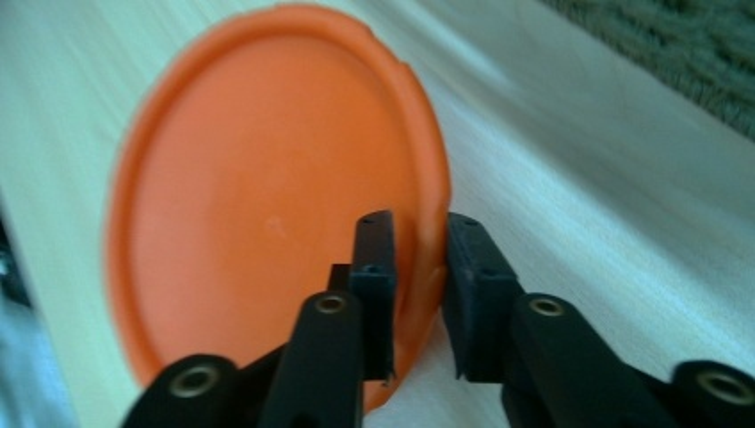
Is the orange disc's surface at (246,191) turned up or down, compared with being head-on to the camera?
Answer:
Up.
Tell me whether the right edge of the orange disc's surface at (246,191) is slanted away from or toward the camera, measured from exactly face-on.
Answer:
Toward the camera.
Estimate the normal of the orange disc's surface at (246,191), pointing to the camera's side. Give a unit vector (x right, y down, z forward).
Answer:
(-0.35, -0.10, -0.93)
